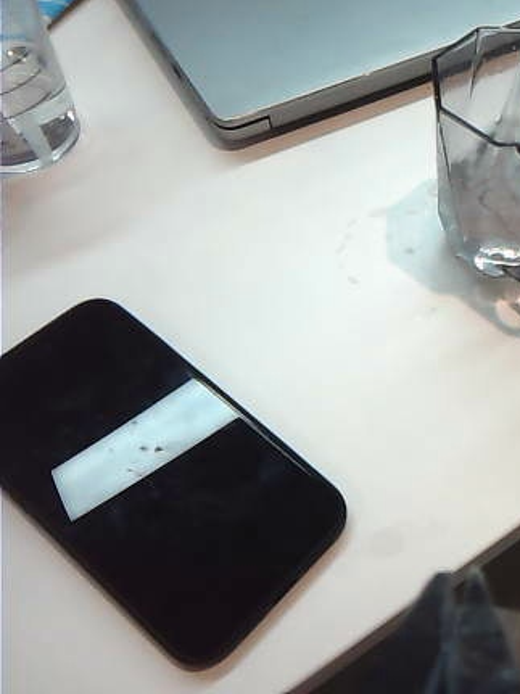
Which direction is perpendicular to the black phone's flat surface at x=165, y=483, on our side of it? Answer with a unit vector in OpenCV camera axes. (-0.19, -0.49, -0.85)
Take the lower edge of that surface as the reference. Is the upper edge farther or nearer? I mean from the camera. Farther
